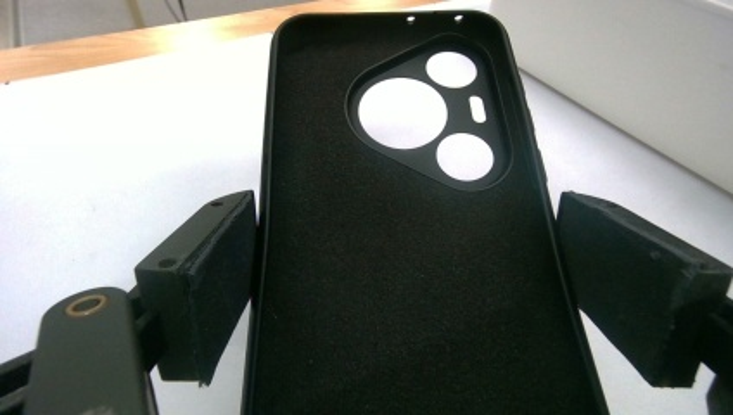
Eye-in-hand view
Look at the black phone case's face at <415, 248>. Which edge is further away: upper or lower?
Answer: upper
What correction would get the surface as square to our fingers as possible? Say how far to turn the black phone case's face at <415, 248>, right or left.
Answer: turn it 1° right
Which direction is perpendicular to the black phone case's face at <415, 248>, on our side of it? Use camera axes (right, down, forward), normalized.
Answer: (-0.02, -0.44, -0.90)
